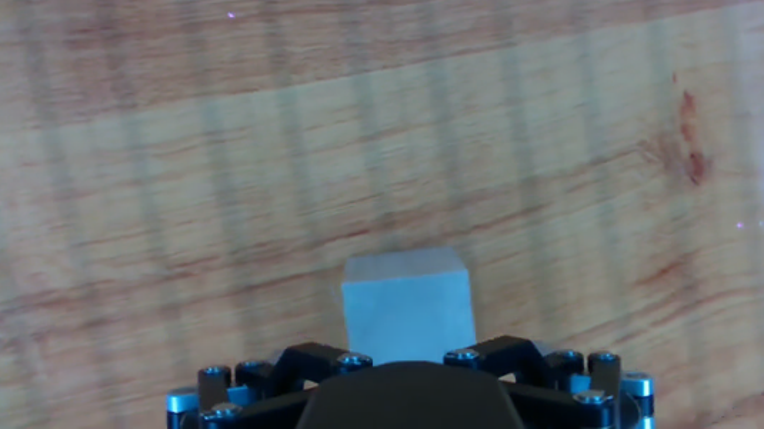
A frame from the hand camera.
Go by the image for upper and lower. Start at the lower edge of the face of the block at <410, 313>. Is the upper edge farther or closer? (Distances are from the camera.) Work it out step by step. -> Normal (right, down, forward): x=-0.02, y=0.09, z=-1.00
Result: closer
